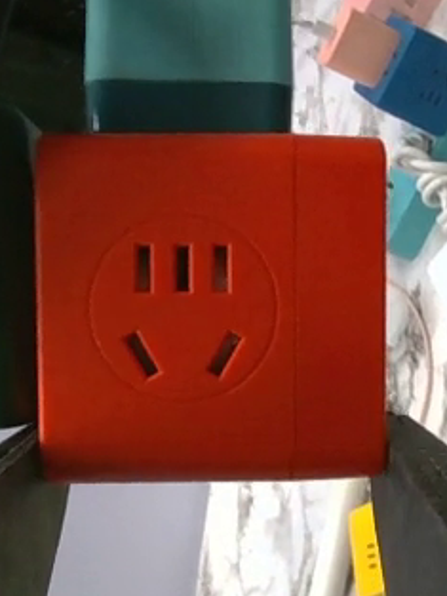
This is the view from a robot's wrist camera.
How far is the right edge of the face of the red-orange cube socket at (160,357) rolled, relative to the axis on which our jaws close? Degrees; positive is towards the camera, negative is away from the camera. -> -4
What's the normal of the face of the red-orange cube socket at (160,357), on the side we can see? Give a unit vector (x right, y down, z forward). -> [0.02, -0.04, -1.00]
